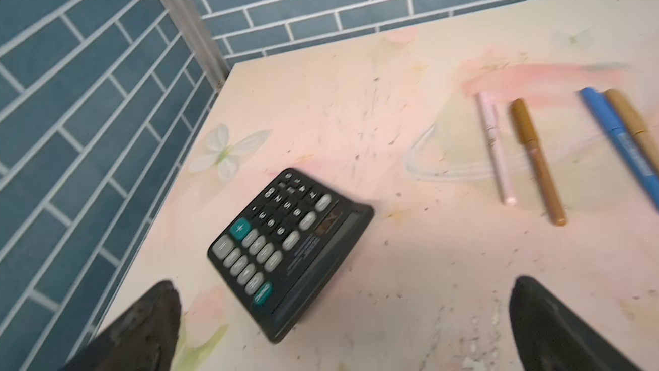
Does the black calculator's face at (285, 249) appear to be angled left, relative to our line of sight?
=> yes
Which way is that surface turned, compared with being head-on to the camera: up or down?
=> up
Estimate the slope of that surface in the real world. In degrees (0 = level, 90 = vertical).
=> 7°
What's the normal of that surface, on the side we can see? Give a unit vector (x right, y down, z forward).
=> (-0.37, -0.65, -0.67)
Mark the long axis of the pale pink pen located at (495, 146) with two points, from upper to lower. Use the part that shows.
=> (482, 91) and (508, 205)
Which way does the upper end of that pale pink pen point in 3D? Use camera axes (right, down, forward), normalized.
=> (0.15, -0.84, 0.53)
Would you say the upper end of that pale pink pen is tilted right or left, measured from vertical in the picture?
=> left
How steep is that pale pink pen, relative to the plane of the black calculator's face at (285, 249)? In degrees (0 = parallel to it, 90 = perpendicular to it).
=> 8°
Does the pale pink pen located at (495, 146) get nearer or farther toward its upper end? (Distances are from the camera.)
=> farther
